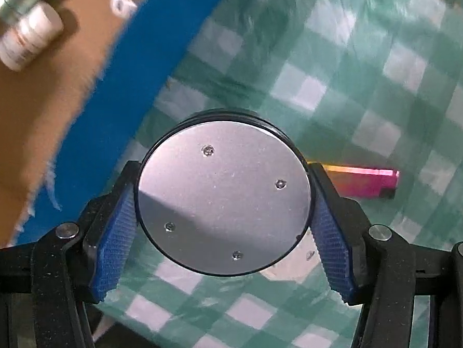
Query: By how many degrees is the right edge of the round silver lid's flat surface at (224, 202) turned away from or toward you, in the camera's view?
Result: toward me by 2 deg
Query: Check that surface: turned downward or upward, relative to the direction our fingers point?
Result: upward
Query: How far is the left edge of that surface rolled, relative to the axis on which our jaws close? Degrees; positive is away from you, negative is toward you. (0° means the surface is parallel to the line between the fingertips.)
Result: 3
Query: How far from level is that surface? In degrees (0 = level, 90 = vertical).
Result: 6 deg
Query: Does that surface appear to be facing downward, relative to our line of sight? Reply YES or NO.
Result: YES
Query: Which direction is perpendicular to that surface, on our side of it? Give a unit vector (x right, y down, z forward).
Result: [-0.02, 0.30, -0.95]
